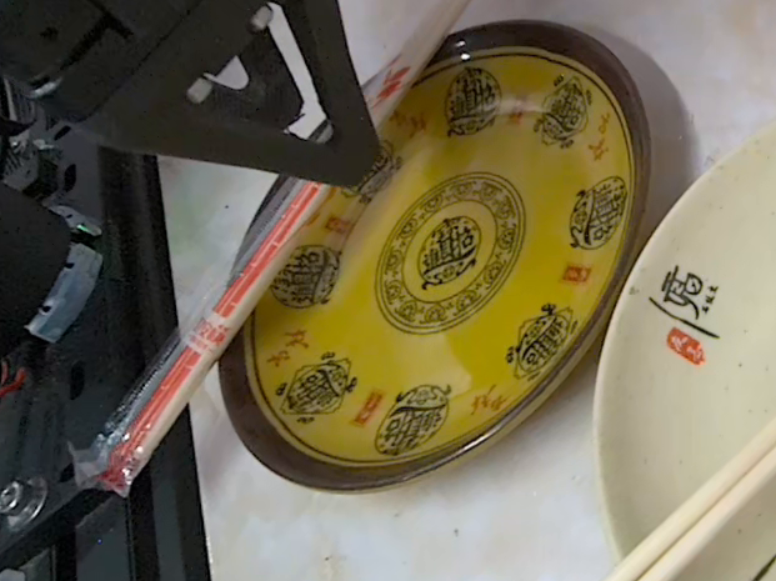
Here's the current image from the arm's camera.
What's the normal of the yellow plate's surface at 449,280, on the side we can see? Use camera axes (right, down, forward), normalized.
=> (-0.62, -0.48, -0.62)
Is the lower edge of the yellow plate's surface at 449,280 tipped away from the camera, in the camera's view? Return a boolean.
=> false
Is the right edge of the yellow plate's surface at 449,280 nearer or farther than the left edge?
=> nearer
